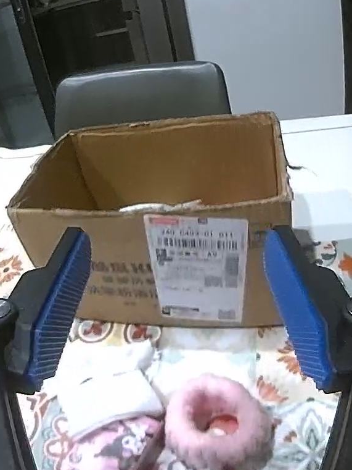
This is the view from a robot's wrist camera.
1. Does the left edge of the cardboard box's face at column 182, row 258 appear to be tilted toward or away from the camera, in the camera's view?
Away.
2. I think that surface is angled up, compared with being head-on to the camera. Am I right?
No.
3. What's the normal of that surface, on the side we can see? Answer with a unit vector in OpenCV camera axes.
x=-0.17, y=0.69, z=-0.71
